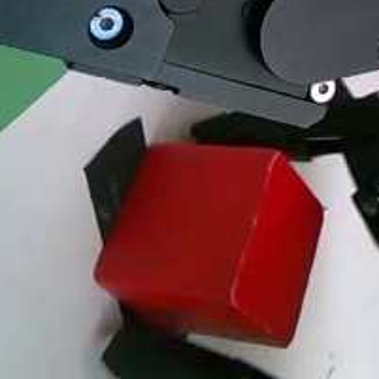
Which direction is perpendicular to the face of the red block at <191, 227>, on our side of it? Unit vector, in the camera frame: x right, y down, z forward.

x=-0.45, y=-0.42, z=-0.79

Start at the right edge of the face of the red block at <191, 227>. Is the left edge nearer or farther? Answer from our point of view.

Farther

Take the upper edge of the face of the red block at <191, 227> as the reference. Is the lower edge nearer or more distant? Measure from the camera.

Nearer

